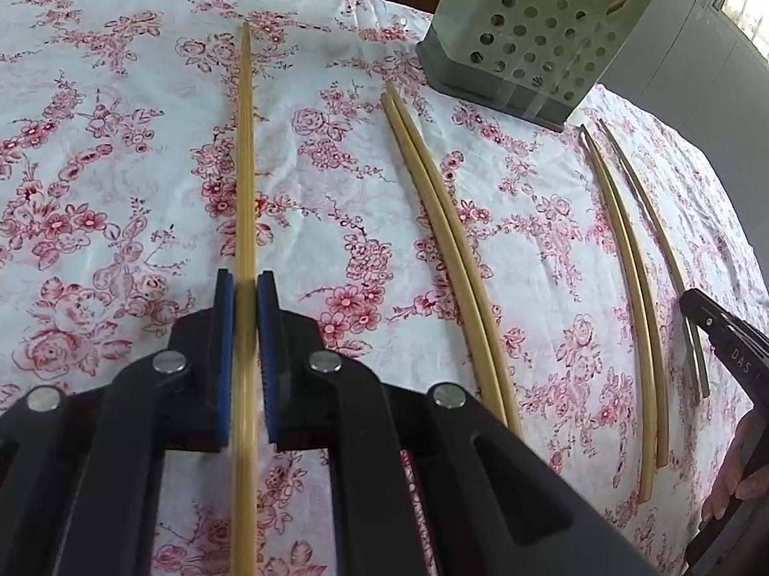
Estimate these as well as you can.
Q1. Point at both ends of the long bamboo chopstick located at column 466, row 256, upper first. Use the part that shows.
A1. column 387, row 82 and column 516, row 437

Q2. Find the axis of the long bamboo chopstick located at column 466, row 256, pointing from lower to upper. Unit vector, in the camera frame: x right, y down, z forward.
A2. x=-0.25, y=-0.91, z=0.34

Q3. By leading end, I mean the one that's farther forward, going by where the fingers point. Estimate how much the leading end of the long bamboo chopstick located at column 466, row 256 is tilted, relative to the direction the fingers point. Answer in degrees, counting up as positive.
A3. 37

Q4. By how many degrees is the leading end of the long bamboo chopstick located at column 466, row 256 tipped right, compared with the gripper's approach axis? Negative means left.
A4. -6

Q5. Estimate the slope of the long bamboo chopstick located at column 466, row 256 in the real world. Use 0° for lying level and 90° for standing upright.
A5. 0°

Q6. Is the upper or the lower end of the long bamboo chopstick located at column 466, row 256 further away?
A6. upper

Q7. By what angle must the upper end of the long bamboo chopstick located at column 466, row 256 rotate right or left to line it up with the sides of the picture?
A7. turn it 20° right

